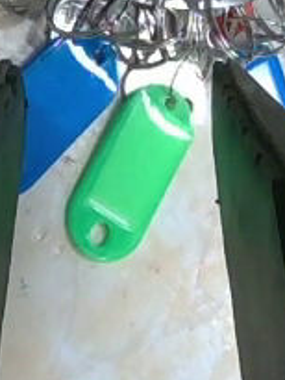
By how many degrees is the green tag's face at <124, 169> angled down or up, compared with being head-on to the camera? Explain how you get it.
Normal (right, down, forward): (0.52, 0.12, -0.85)
Result: Down by 6 deg.
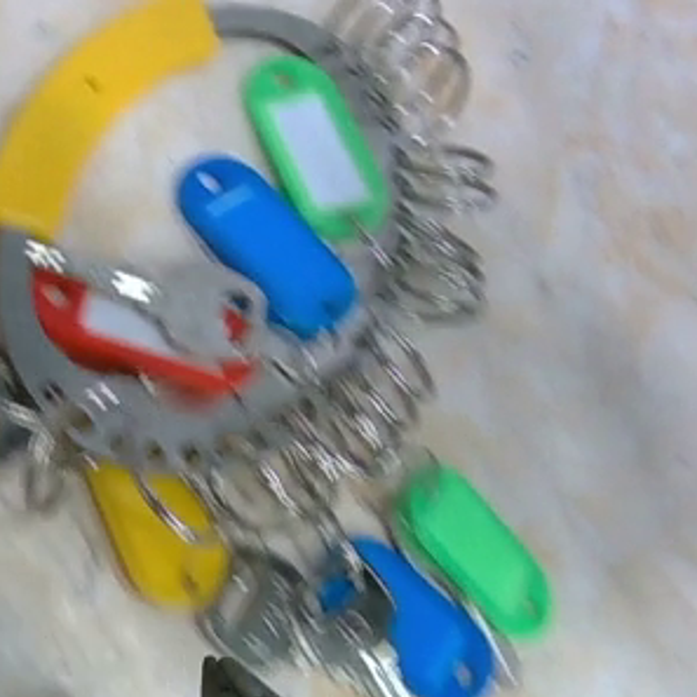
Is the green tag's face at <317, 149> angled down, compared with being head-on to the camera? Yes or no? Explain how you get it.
Normal (right, down, forward): (0.45, -0.45, -0.77)
Result: No.
